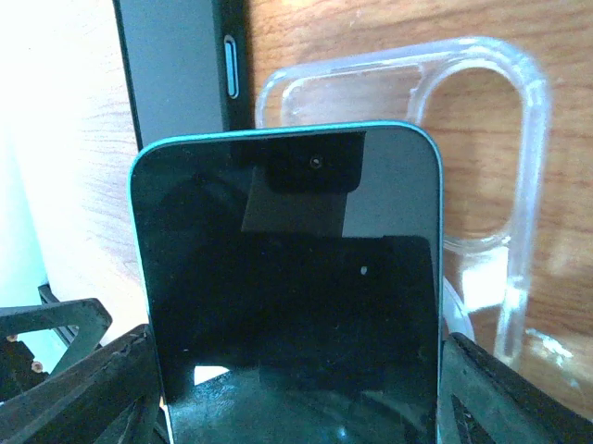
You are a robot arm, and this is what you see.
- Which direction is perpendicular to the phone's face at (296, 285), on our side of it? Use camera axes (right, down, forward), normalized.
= [-0.07, 0.18, -0.98]
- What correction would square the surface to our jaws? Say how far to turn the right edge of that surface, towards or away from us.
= Turn it away from us by 3°
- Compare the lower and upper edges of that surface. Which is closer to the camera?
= The upper edge
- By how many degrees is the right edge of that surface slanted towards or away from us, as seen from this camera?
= Towards us by 5°
